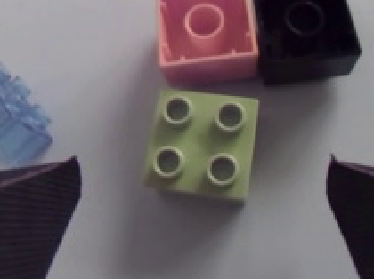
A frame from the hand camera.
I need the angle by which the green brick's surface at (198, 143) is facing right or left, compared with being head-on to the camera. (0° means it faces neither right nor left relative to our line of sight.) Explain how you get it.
Normal (right, down, forward): [-0.12, -0.20, -0.97]
Result: 5 degrees left
